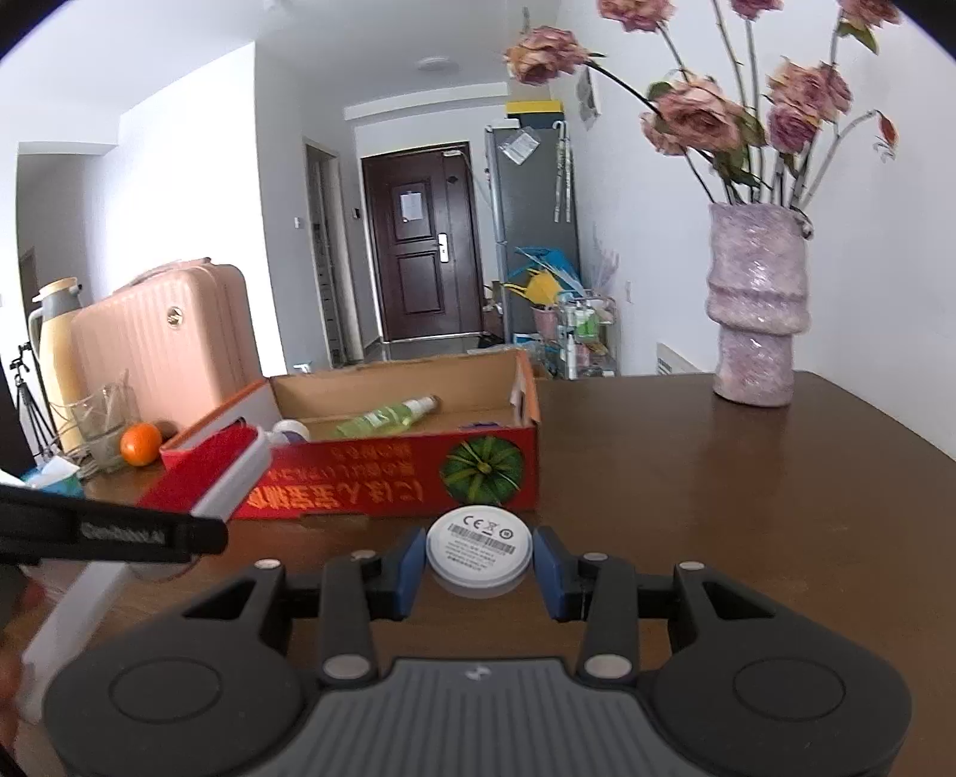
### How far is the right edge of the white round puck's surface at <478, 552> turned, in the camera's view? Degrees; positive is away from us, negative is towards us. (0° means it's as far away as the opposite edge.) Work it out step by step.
Normal (right, down, forward): (-0.02, -0.90, -0.44)
Result: -2

